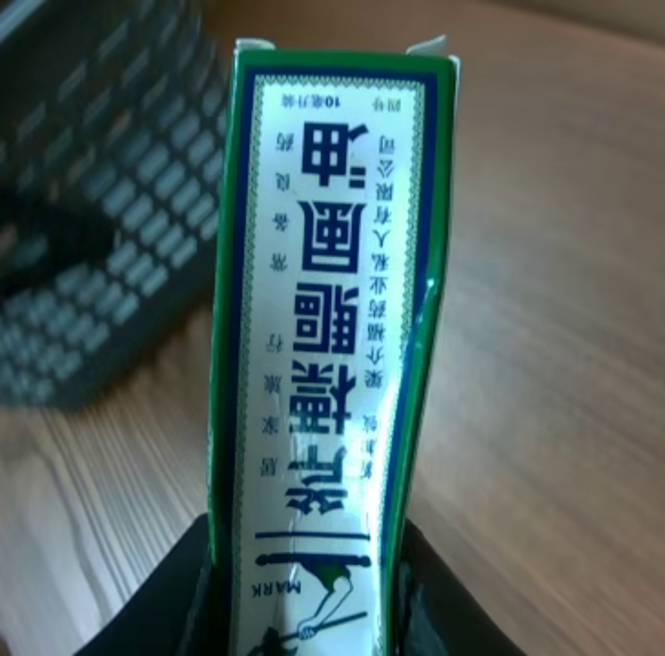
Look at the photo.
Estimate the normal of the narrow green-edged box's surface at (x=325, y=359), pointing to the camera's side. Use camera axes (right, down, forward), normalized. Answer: x=0.03, y=0.05, z=-1.00
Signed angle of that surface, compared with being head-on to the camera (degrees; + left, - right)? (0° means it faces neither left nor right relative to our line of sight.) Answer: -1
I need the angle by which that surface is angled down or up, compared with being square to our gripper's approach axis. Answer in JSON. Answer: {"direction": "up", "degrees": 22}
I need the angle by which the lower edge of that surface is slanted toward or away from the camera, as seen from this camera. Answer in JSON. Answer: {"direction": "away", "degrees": 6}
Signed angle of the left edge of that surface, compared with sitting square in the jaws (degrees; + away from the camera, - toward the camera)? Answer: 0
